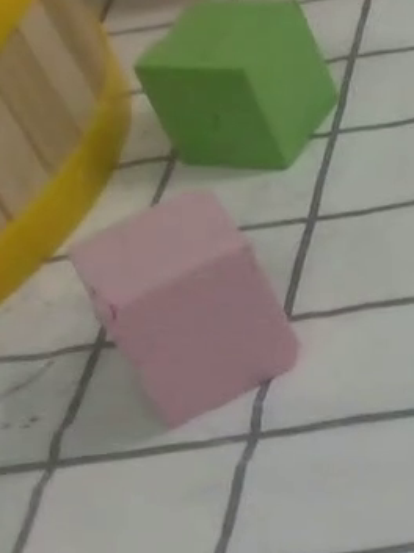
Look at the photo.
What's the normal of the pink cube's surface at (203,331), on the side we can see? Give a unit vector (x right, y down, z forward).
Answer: [0.27, 0.47, -0.84]
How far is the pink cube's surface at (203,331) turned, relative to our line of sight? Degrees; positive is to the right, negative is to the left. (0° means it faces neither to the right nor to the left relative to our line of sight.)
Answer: 18
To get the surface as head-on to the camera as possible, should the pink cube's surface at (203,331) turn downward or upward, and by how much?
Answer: Turn it 31 deg up
